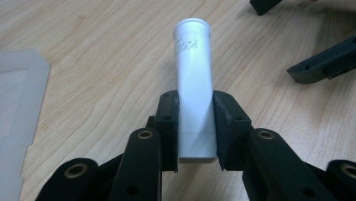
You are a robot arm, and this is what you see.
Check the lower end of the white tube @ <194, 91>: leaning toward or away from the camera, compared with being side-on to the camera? Toward.
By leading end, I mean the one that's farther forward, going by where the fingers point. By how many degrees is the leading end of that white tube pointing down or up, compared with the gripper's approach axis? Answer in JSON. {"direction": "up", "degrees": 60}
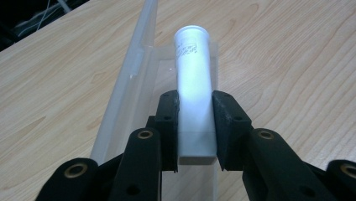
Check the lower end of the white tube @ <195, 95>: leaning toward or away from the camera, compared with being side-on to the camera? Toward.
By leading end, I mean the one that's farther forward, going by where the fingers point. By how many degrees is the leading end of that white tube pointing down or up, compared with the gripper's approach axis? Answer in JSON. {"direction": "up", "degrees": 44}
